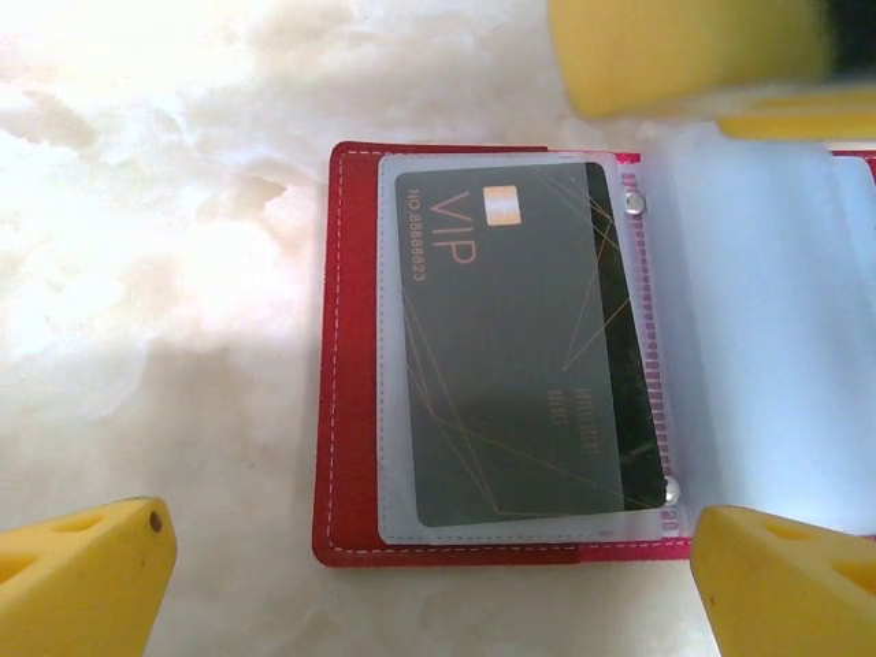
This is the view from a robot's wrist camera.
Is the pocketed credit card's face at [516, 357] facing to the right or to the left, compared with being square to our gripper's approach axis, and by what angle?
Right by 1°.
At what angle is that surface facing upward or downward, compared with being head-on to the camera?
Up by 14°.
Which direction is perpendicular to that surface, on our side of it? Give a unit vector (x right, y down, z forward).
[0.02, -0.29, -0.96]
